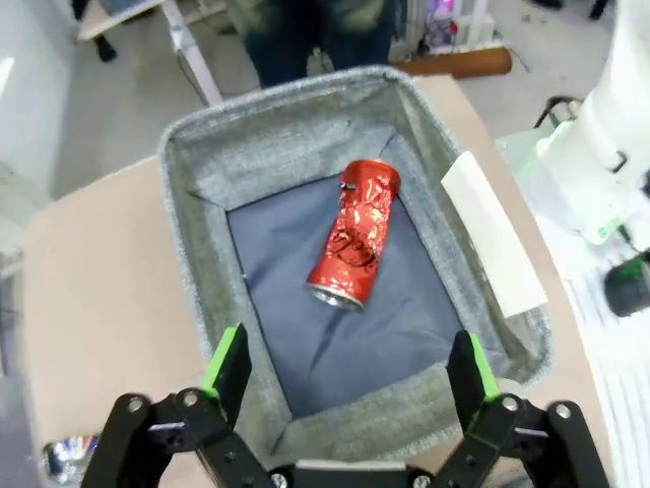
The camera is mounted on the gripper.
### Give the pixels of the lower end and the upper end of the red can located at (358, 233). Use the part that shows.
(338, 306) and (377, 160)

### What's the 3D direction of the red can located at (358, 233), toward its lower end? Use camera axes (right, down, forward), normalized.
x=-0.27, y=0.90, z=-0.35

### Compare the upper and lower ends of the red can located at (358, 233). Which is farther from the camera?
The upper end

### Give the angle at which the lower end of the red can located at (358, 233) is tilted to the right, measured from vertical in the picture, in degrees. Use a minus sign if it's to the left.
-15

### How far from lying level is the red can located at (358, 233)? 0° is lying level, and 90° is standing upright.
2 degrees

